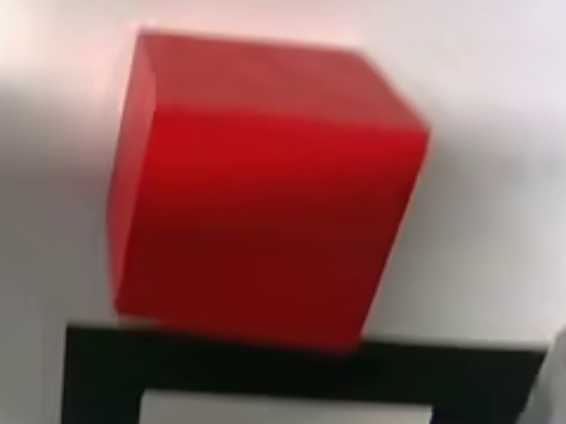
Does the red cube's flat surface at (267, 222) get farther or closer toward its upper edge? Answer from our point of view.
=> closer
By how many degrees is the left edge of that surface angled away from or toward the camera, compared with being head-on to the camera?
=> toward by 12°
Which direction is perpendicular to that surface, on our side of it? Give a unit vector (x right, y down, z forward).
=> [0.19, 0.46, -0.87]
